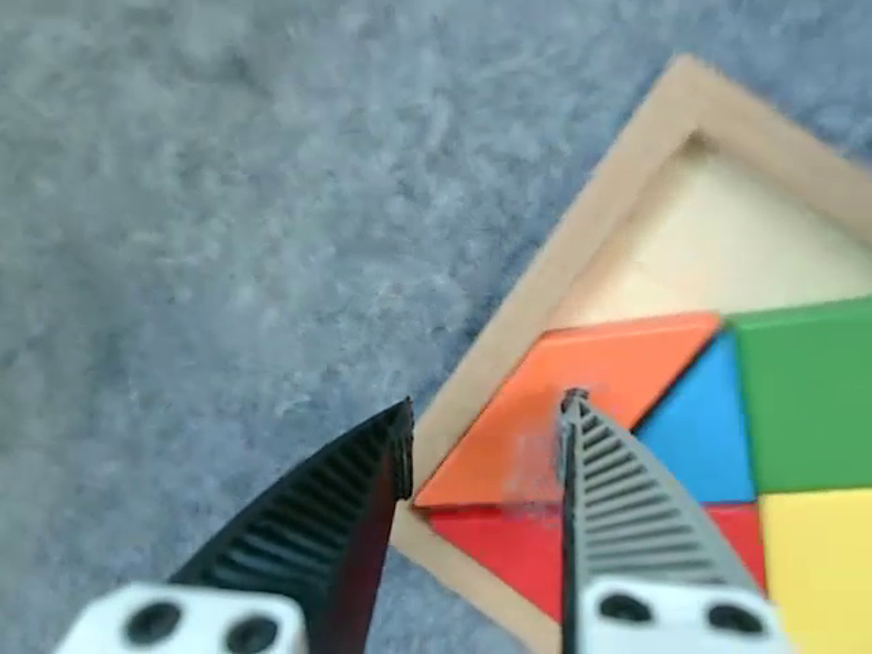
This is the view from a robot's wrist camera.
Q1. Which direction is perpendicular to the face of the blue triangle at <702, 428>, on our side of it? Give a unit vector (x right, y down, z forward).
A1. (-0.22, 0.19, -0.96)

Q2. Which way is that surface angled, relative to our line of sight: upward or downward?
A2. Down

